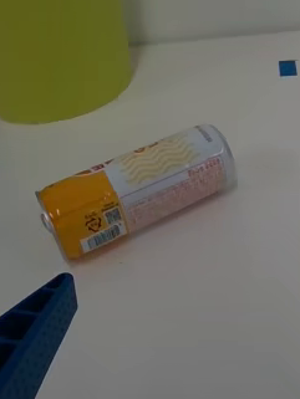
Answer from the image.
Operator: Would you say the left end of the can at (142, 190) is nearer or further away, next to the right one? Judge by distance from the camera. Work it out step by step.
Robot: Ends: left (48, 234); right (230, 150)
Axis, right to left (right, down, forward): x=-0.89, y=0.42, z=-0.19
Result: nearer
